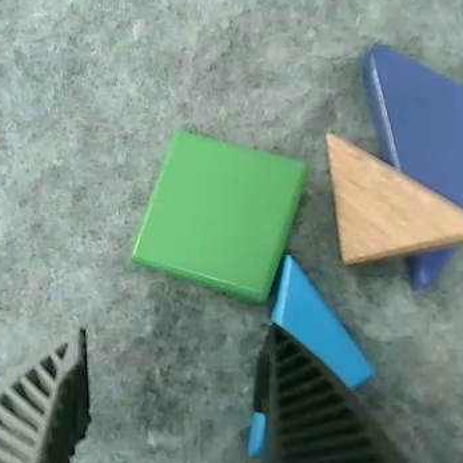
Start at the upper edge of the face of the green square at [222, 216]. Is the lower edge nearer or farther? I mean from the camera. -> Nearer.
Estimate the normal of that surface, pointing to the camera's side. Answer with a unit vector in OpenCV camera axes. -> [0.03, -0.23, -0.97]
